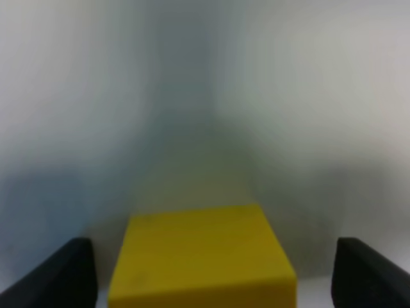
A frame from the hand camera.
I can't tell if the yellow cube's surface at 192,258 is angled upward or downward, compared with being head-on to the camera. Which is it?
up
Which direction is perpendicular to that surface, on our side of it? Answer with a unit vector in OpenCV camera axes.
x=-0.04, y=-0.94, z=-0.33
